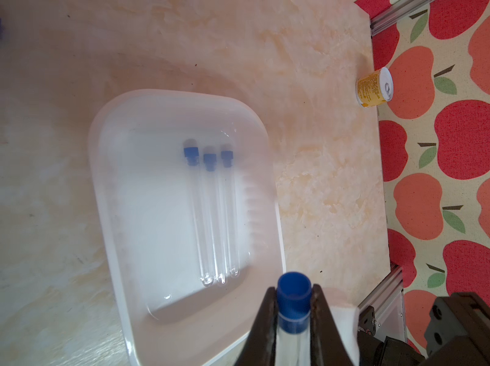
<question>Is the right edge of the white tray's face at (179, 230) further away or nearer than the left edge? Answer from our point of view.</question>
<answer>further away</answer>
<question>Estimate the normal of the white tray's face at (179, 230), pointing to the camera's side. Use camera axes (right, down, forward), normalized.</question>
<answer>x=0.48, y=-0.01, z=-0.88</answer>
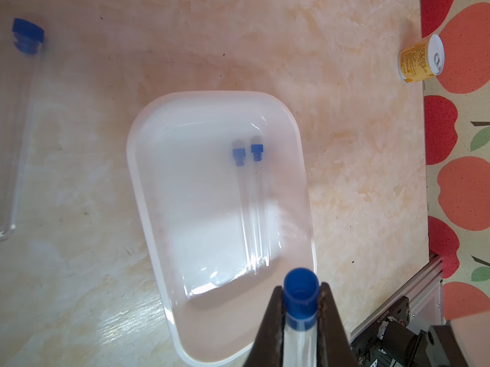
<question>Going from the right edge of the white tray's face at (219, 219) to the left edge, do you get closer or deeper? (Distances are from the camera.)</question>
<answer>closer</answer>
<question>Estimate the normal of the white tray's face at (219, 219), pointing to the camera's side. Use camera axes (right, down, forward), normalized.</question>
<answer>x=0.36, y=0.07, z=-0.93</answer>
